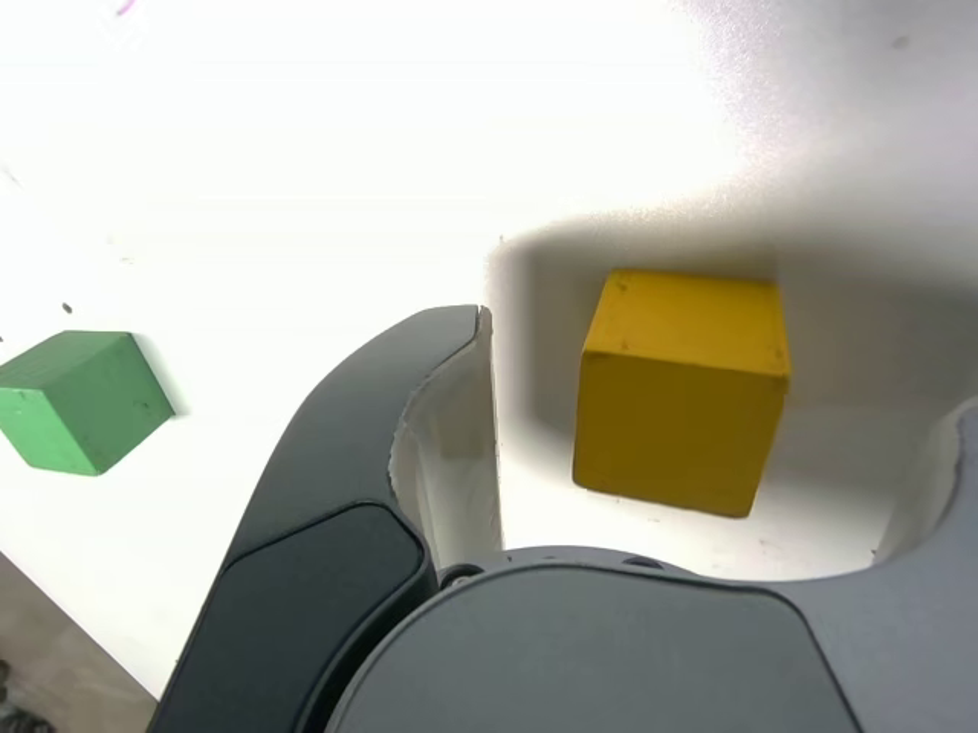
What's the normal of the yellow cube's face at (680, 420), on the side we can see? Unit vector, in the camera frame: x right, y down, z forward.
[-0.30, 0.52, -0.80]
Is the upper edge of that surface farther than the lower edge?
No
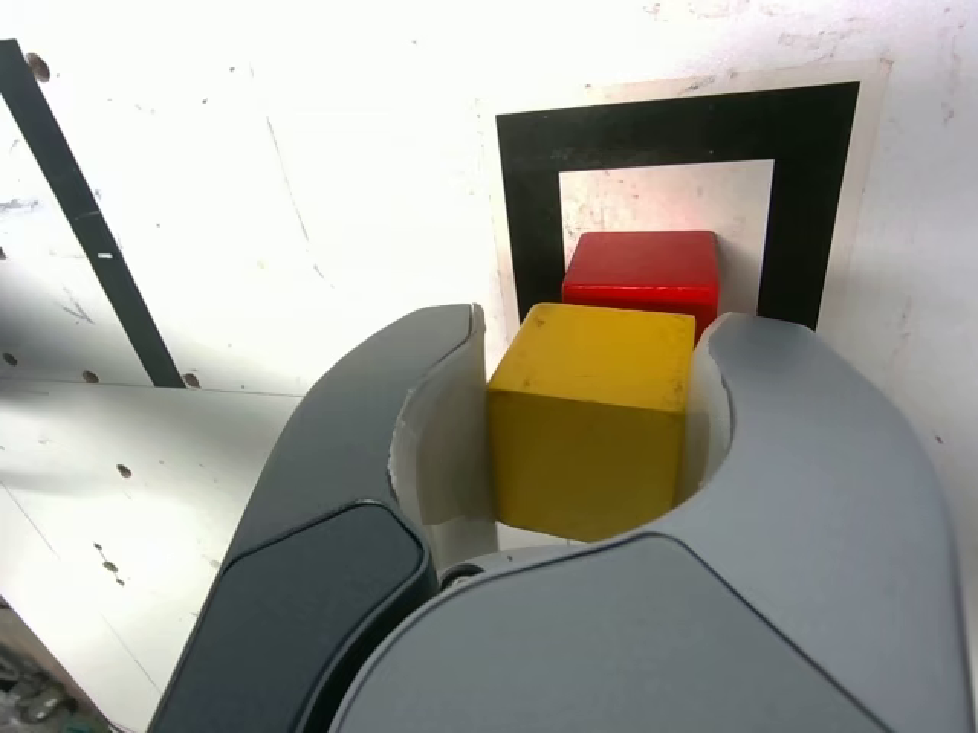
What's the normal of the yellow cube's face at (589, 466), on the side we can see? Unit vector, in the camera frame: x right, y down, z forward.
[-0.31, 0.41, -0.86]
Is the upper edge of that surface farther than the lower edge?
No
